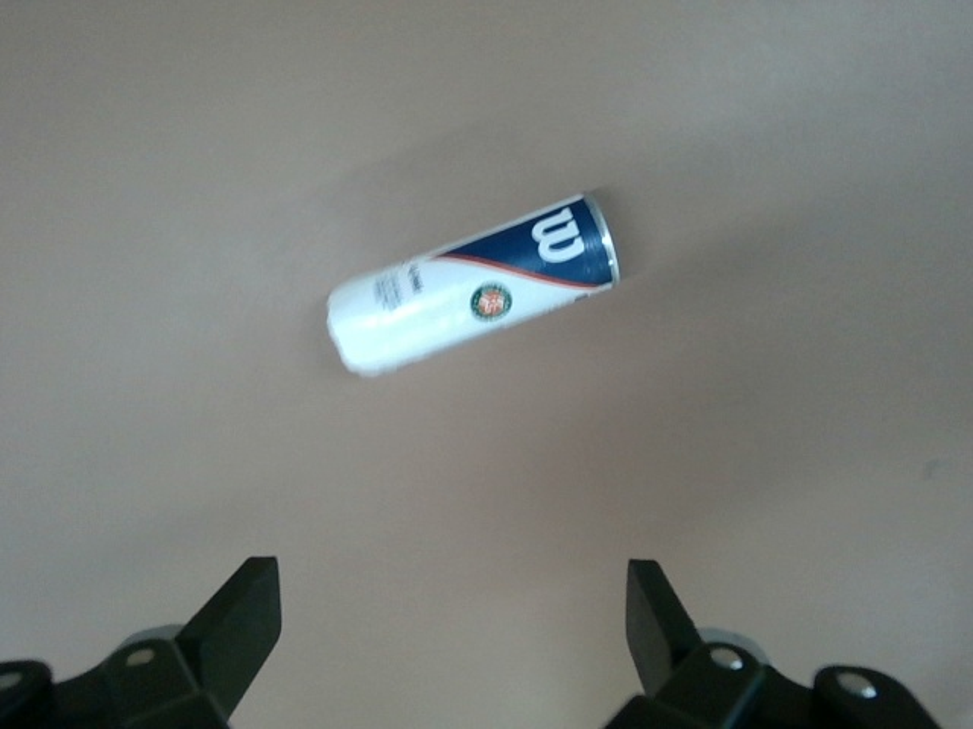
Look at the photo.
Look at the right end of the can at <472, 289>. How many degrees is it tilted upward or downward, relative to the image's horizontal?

up by 22 deg

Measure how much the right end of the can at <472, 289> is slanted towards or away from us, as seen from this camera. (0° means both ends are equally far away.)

towards by 4 deg

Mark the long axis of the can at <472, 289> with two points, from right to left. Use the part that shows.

<610, 233> and <335, 345>

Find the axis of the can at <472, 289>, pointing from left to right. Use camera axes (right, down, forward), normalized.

(0.93, -0.37, -0.09)

